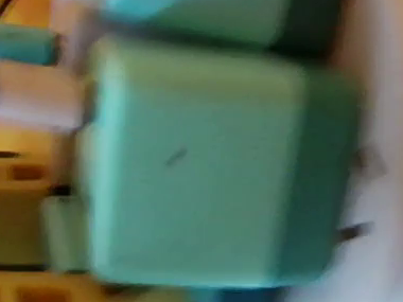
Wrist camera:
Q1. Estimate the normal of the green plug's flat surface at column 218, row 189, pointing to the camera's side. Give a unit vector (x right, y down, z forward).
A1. x=0.21, y=0.33, z=-0.92

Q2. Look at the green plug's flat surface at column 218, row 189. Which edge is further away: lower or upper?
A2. The lower edge

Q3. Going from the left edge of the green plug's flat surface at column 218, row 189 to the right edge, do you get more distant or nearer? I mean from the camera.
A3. More distant

